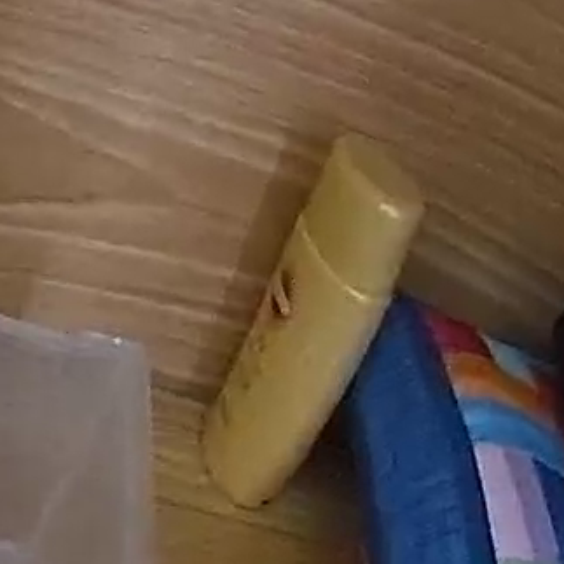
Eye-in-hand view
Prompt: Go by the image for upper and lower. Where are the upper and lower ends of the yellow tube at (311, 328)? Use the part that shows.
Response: (387, 152) and (223, 500)

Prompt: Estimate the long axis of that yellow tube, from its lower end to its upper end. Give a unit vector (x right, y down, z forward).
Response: [0.38, -0.80, -0.46]

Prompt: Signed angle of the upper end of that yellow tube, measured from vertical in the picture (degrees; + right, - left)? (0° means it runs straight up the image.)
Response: 25

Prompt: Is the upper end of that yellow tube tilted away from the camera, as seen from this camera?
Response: No

